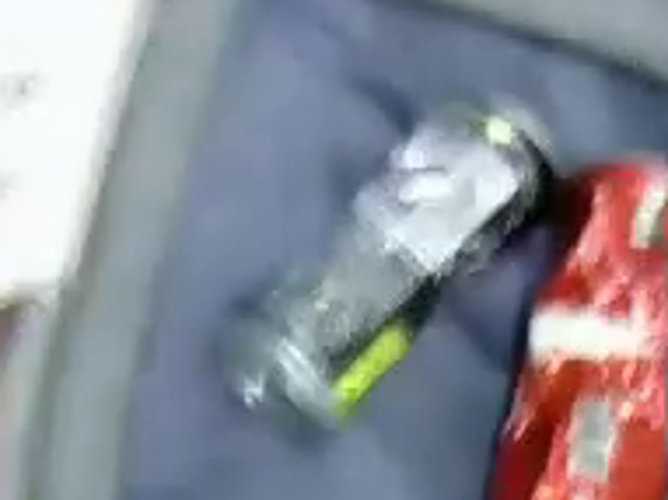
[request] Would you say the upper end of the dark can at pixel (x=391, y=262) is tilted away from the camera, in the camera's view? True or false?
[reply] True.
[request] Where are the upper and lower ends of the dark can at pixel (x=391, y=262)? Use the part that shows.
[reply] (x=530, y=117) and (x=257, y=413)
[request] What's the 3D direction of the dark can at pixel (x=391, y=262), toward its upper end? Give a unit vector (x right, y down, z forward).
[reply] [0.62, -0.69, 0.37]
